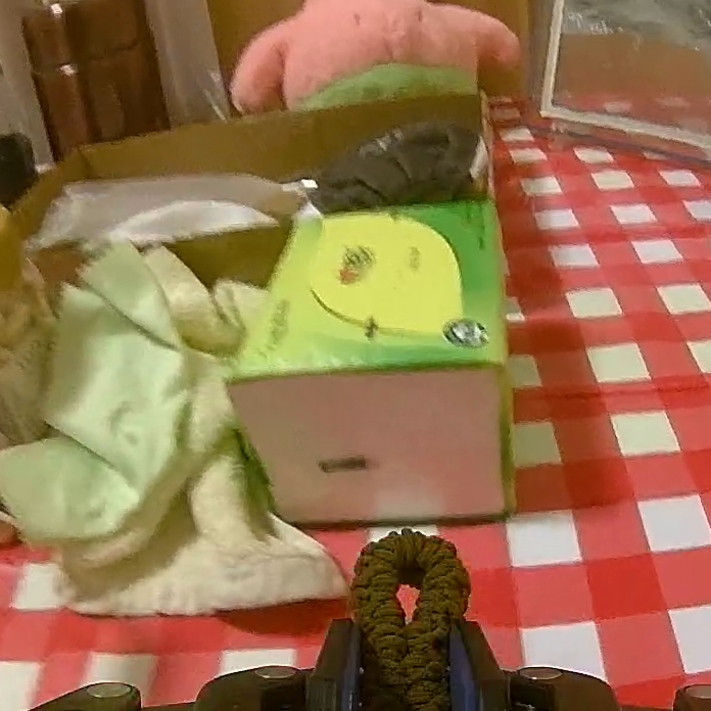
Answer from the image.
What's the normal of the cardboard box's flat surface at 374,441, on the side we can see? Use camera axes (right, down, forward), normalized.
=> [-0.12, 0.58, -0.81]
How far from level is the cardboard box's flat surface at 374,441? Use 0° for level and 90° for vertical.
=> 89 deg
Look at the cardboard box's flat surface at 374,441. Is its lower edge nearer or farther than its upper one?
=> farther
